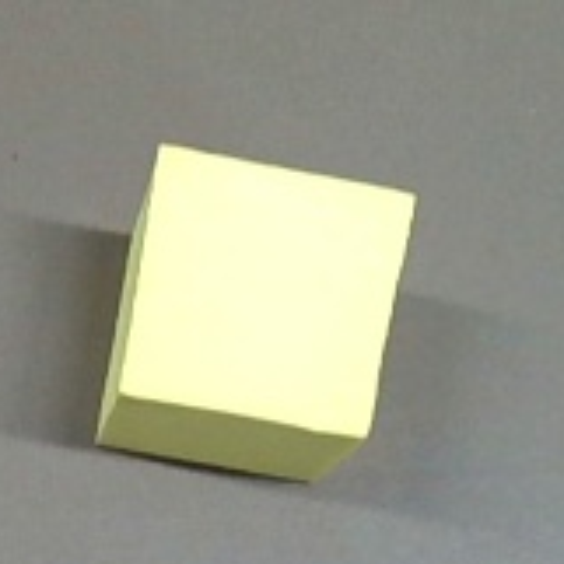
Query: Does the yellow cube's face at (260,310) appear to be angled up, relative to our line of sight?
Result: yes
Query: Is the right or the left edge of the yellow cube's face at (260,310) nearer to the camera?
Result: the left edge
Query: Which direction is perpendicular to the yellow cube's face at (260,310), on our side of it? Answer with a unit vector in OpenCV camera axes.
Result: [0.19, -0.30, -0.93]
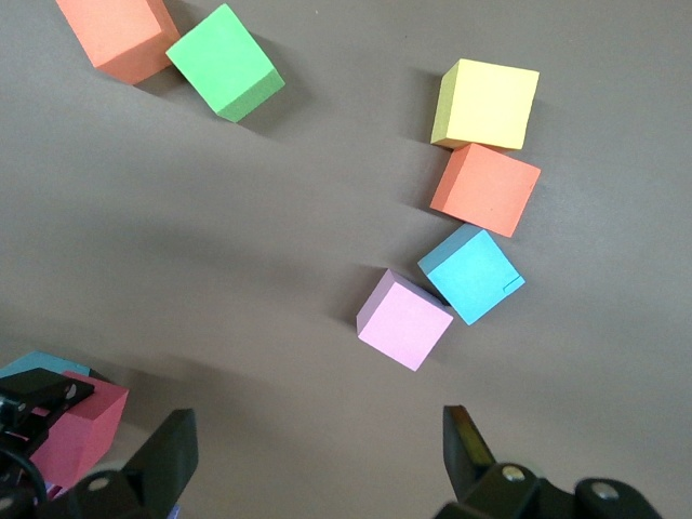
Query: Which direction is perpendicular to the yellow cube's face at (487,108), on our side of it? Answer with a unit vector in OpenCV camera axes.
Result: [-0.01, 0.19, -0.98]
